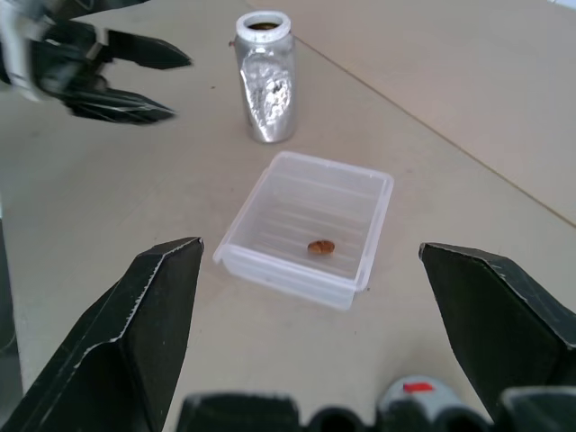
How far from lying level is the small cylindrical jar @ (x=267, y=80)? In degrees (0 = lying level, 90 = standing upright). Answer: 83°.
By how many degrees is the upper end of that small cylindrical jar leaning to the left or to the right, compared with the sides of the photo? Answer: 6° to the left.
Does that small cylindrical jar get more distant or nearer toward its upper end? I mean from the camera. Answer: Nearer.
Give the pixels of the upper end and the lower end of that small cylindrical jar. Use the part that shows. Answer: (x=260, y=10) and (x=273, y=142)
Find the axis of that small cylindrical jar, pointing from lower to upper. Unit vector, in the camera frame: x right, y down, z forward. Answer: (-0.06, -0.71, -0.70)
